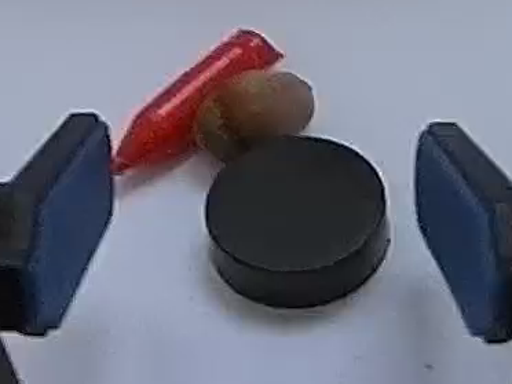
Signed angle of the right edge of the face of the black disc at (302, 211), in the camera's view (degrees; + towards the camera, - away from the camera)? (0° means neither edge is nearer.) 8
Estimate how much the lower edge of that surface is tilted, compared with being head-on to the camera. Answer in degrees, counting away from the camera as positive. -33
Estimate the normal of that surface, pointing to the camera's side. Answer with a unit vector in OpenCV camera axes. [-0.15, -0.56, -0.81]
